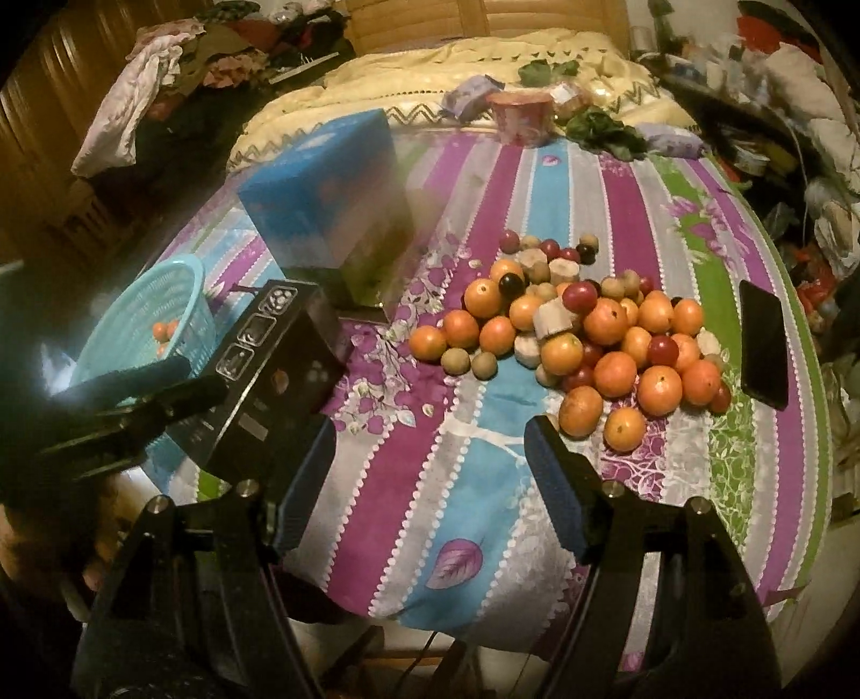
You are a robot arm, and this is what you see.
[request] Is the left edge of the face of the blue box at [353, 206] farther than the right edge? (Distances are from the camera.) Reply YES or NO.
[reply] NO
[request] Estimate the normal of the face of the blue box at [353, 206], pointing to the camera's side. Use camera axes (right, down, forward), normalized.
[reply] x=0.93, y=0.16, z=-0.33
